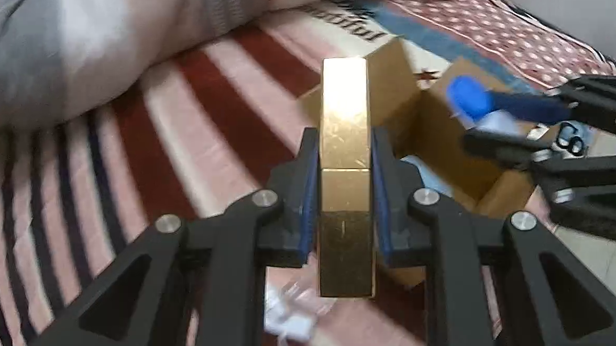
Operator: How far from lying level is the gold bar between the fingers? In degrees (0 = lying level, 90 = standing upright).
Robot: 26 degrees
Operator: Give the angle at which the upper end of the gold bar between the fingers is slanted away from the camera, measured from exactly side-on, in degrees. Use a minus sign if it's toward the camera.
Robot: 8
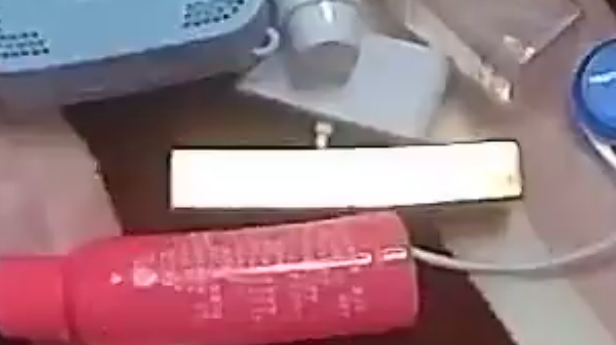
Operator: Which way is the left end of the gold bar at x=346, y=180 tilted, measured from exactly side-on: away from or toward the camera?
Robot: Toward
